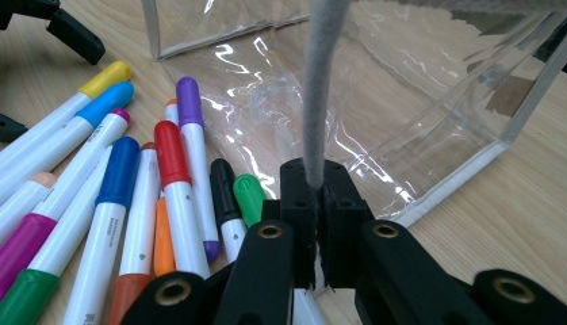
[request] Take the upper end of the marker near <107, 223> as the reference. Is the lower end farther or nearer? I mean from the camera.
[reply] nearer
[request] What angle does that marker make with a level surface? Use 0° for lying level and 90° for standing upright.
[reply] 7°
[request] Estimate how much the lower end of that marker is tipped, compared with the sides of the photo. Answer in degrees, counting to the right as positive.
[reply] -14
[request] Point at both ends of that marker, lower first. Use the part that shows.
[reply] <81, 323> and <129, 137>
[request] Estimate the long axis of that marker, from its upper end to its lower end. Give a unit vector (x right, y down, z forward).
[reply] (0.04, 0.87, -0.49)
